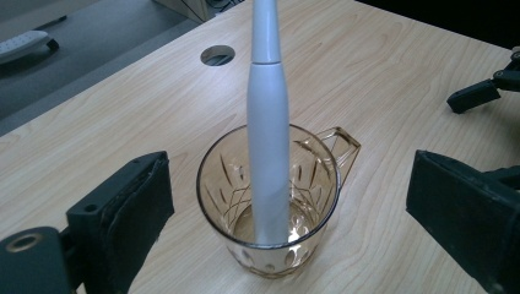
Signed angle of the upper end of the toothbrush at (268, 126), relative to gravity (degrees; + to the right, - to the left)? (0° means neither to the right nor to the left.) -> 2
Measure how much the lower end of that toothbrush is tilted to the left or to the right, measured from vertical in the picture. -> To the right by 2°
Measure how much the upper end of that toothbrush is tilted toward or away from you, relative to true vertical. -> Away from me by 35°
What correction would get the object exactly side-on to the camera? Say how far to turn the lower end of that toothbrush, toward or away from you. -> Turn it toward me by 18°
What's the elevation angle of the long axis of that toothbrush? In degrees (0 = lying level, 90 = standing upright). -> 55°
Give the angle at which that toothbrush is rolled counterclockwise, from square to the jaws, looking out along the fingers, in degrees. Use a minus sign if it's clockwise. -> 2
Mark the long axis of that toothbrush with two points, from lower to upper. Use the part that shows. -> (271, 244) and (265, 0)
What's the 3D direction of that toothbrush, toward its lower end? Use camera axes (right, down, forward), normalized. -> (0.04, 0.94, 0.33)
